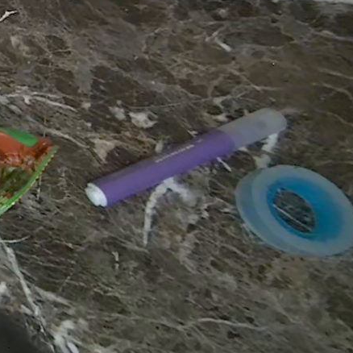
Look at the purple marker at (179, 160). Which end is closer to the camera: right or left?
Left

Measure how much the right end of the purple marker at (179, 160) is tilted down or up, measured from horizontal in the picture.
24° up

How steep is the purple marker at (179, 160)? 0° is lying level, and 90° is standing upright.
2°

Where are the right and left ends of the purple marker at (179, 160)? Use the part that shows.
(282, 115) and (89, 199)

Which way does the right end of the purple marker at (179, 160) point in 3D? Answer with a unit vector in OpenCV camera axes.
(0.78, -0.49, 0.39)

